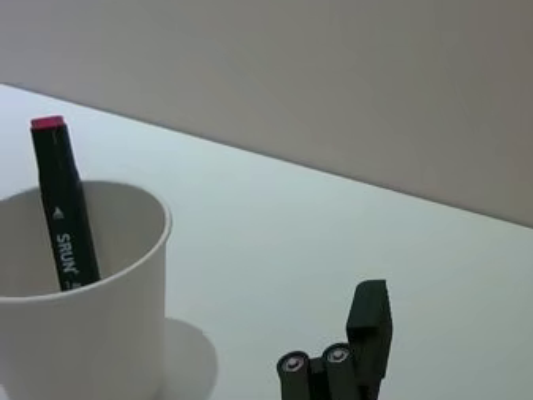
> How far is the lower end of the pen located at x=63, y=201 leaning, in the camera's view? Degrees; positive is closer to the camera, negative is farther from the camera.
-2
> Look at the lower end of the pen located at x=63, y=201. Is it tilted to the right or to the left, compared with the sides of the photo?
right
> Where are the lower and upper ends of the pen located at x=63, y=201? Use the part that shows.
x=81, y=286 and x=46, y=117
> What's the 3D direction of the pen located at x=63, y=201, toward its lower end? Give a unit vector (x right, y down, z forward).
x=0.20, y=0.97, z=0.10
